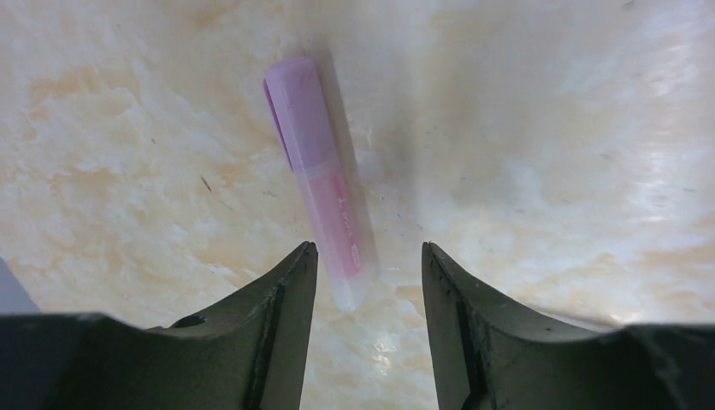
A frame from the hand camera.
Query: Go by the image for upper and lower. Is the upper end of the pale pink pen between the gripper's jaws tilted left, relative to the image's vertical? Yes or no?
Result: yes
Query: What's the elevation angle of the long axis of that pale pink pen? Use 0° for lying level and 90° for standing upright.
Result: 2 degrees
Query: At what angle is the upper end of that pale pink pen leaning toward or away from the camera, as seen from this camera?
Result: toward by 25 degrees
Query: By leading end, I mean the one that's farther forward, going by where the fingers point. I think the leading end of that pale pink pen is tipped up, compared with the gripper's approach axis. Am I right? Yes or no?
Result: yes
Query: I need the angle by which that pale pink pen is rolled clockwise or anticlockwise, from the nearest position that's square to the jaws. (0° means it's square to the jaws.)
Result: anticlockwise by 13 degrees
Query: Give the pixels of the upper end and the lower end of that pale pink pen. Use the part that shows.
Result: (285, 60) and (359, 308)
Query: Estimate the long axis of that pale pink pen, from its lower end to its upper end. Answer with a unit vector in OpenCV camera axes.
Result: [-0.23, -0.87, -0.44]
